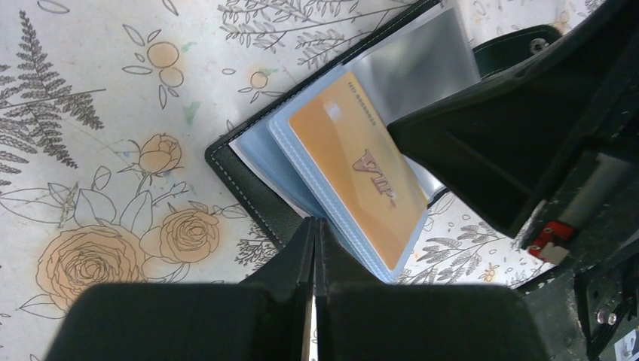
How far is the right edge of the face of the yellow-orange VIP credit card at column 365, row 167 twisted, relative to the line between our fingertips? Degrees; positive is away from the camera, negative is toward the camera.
40

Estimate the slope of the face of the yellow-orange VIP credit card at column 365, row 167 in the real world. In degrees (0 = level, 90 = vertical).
23°

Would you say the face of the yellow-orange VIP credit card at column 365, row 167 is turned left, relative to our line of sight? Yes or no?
no

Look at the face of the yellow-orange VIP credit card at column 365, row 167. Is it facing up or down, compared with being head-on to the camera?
up

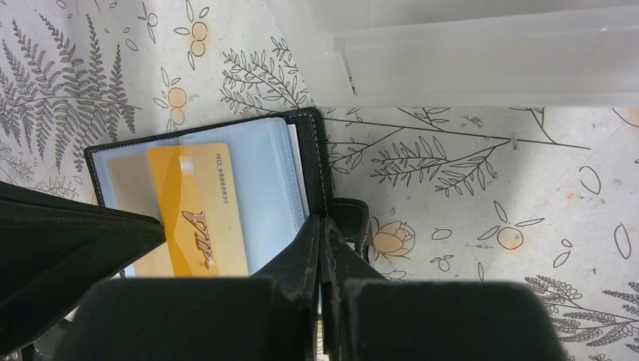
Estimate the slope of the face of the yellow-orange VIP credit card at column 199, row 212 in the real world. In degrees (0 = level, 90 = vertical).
1°

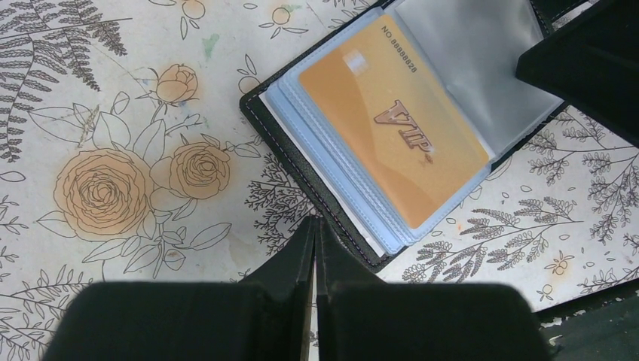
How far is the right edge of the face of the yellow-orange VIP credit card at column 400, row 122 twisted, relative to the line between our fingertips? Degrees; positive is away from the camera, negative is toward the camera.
13

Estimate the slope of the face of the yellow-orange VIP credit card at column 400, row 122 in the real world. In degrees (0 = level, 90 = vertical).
4°

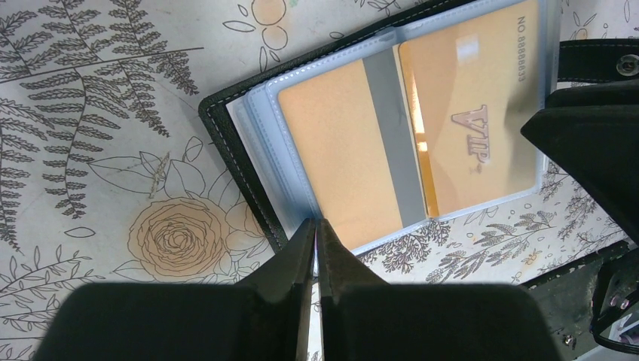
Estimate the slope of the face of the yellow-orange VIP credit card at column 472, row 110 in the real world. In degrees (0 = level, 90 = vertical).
17°

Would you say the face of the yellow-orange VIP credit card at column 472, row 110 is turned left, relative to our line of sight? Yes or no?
no

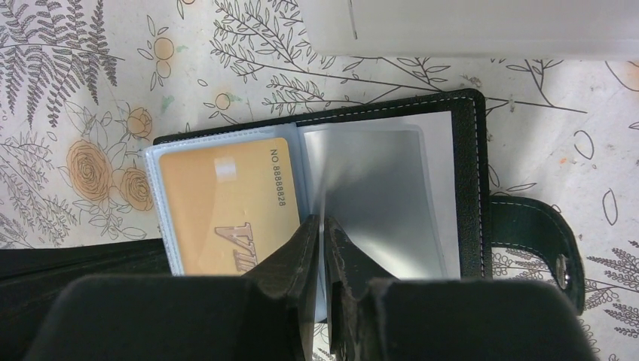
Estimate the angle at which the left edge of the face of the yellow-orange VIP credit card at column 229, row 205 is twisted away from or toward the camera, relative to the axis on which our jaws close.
0°

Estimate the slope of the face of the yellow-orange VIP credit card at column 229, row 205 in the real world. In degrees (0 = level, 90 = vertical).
20°

